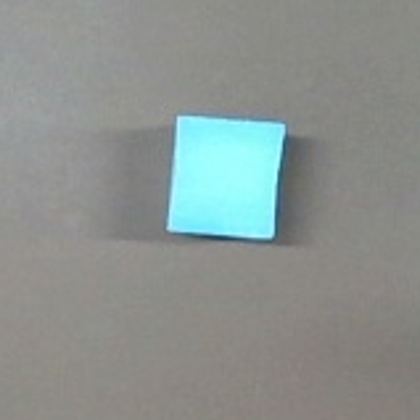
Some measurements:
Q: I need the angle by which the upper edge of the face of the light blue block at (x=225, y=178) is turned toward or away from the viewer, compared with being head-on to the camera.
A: 0 deg.
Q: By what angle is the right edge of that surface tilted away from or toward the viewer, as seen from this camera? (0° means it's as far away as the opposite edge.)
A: Away by 3 deg.
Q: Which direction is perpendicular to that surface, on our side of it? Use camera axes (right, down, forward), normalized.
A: [0.04, 0.03, -1.00]
